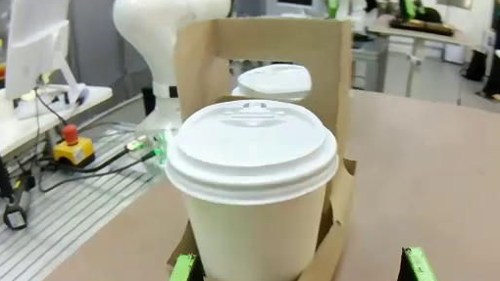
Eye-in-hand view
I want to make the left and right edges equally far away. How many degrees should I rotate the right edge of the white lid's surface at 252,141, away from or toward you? turn it away from me by 3 degrees
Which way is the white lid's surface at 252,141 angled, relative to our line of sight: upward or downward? up
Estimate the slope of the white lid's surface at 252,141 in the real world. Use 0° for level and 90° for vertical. 14 degrees
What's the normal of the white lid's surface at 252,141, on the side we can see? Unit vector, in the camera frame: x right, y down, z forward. x=-0.04, y=-0.79, z=-0.62
